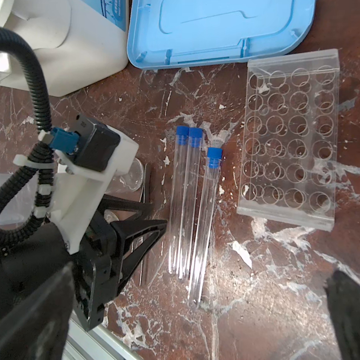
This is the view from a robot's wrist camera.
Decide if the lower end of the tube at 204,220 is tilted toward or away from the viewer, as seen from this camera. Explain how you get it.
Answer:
Ends: lower 191,307; upper 215,147
Axis, upper to lower (right, down, forward): x=-0.16, y=0.98, z=0.11
Result: away
